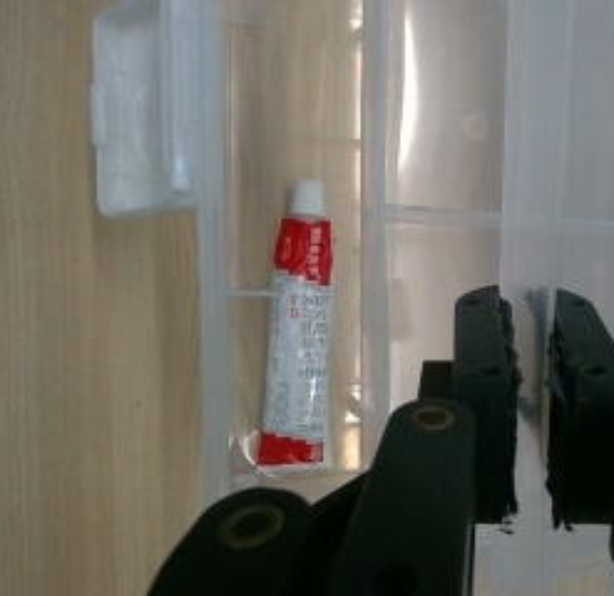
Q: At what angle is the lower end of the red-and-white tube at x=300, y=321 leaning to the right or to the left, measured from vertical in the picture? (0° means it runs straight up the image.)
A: 3° left.
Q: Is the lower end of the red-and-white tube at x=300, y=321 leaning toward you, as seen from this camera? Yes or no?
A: No.
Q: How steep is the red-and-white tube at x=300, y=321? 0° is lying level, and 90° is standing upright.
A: 5°.
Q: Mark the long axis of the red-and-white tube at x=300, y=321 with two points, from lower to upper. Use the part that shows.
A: x=293, y=466 and x=308, y=180
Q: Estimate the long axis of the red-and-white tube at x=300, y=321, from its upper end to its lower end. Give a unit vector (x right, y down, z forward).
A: [-0.05, 0.99, 0.11]
